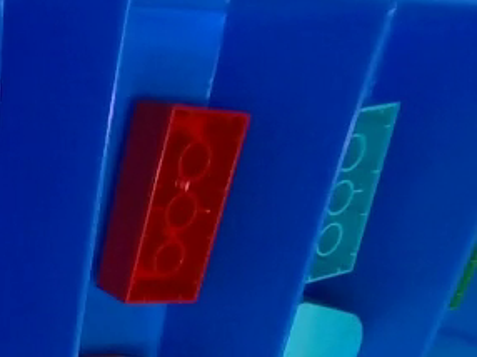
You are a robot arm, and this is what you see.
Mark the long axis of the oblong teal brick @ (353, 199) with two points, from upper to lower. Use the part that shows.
(380, 103) and (328, 286)
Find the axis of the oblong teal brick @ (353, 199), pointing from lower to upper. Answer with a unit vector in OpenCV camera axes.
[0.12, -0.97, -0.19]
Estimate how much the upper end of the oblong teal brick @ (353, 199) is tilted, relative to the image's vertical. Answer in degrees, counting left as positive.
-16
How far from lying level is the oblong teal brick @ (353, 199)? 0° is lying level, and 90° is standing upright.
0°
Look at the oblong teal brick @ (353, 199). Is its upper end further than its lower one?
no
